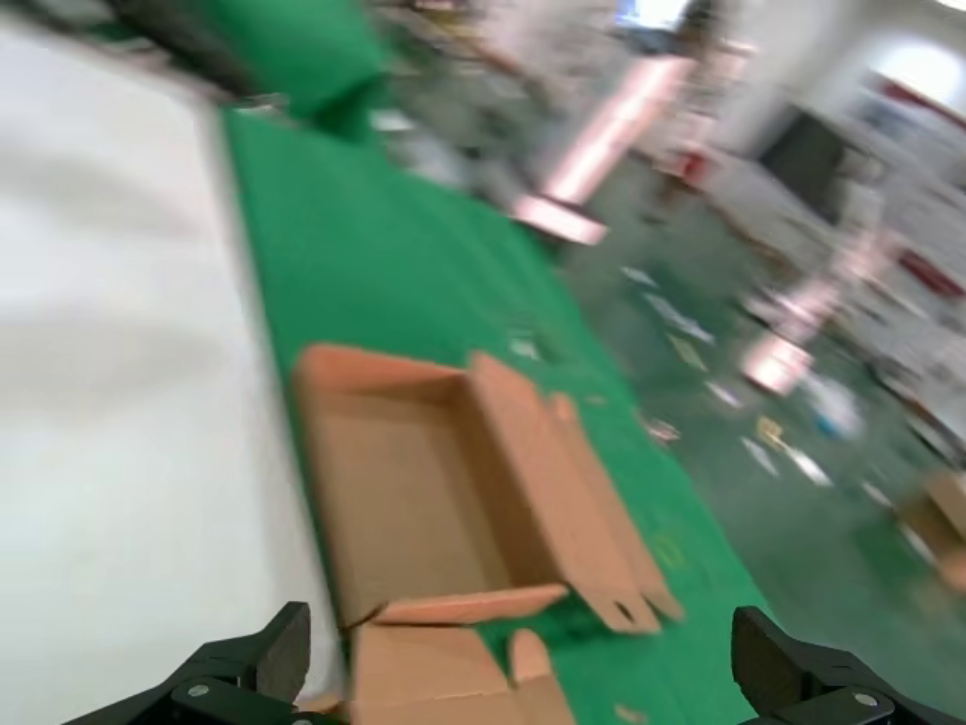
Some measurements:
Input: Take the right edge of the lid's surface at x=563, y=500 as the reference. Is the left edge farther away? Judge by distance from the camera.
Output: Nope.
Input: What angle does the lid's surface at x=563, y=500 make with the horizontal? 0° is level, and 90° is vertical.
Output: 16°.
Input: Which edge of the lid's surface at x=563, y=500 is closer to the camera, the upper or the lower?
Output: Lower.
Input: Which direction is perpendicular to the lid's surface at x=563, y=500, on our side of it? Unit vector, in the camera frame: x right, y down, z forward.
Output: [0.75, -0.60, -0.28]
